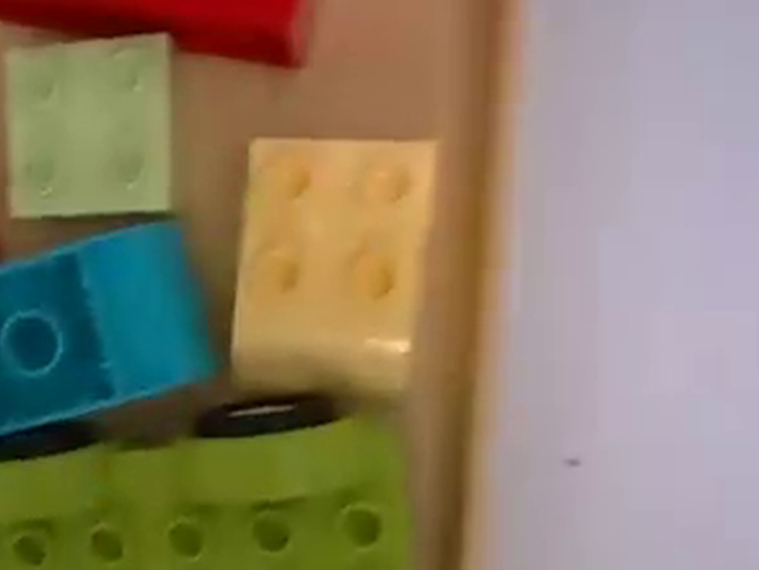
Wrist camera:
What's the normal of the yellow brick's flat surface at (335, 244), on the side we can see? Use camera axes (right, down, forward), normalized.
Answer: x=-0.01, y=-0.04, z=-1.00
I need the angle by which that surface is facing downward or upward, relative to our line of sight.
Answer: 4° upward
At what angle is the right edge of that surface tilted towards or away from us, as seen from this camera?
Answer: 3° towards us
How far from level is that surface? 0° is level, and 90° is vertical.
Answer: 3°
